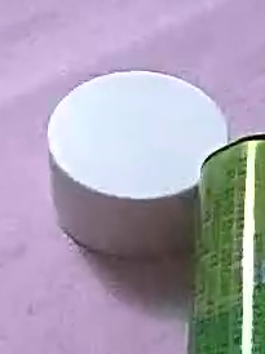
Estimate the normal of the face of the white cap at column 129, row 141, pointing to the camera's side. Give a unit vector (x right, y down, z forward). (0.04, -0.65, -0.75)
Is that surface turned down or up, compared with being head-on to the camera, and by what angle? up by 43°
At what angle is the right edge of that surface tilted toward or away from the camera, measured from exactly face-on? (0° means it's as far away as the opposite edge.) away by 3°
